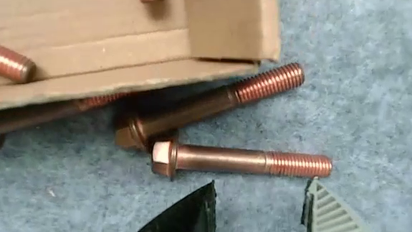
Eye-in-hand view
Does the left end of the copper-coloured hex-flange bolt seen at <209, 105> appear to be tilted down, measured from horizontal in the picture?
yes
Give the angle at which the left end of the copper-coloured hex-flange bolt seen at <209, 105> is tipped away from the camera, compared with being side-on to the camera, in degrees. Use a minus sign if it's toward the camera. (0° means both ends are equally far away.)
0
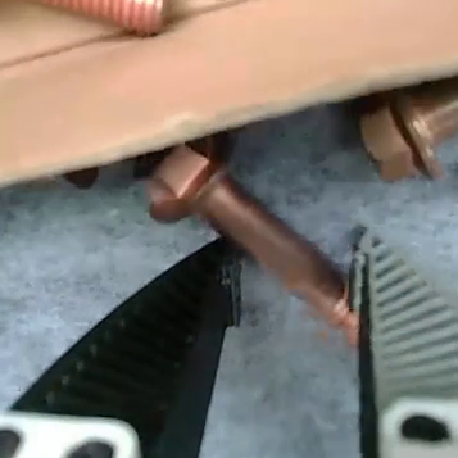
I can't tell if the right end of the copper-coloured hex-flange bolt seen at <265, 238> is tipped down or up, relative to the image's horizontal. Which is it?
down
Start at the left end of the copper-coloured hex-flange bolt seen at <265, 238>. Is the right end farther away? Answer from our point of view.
yes
